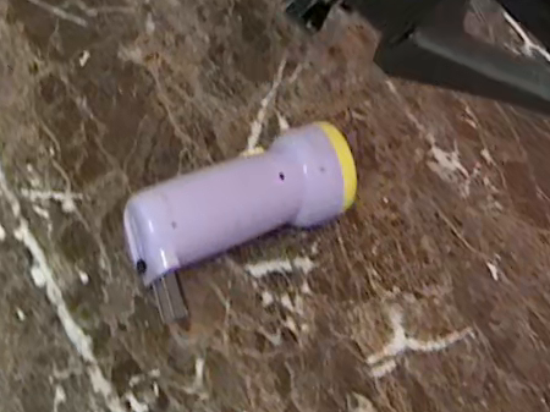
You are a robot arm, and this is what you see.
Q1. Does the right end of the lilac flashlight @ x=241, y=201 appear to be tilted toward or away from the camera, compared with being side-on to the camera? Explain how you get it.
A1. Ends: right x=350, y=154; left x=127, y=250
Axis, left to right (right, down, forward): (0.83, -0.31, 0.46)
Result: Away

